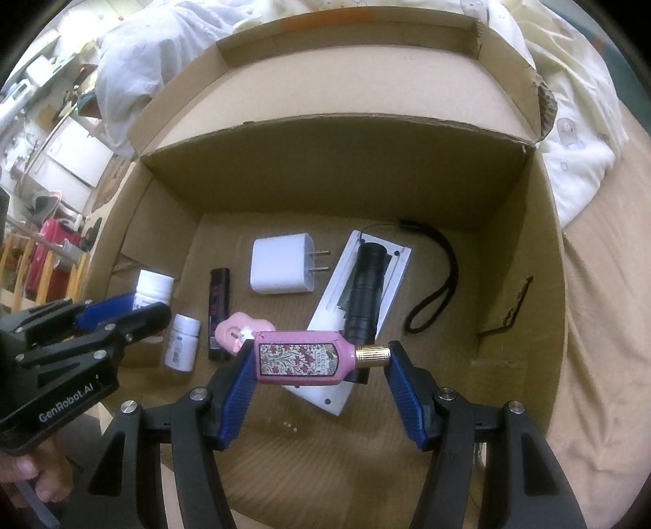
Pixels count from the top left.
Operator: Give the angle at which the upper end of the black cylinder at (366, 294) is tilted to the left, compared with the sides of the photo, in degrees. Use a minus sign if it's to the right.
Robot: -9
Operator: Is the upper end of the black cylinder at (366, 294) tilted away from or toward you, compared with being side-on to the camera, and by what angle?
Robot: 22° away from me
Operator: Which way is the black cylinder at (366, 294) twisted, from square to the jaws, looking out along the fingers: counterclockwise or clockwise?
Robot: clockwise
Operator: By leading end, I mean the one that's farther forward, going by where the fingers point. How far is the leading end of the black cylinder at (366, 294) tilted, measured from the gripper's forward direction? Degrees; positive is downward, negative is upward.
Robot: -52
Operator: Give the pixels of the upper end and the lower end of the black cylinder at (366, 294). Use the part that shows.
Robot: (373, 242) and (357, 345)
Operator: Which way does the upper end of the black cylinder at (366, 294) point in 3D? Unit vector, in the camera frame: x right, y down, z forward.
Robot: [0.21, -0.87, 0.44]
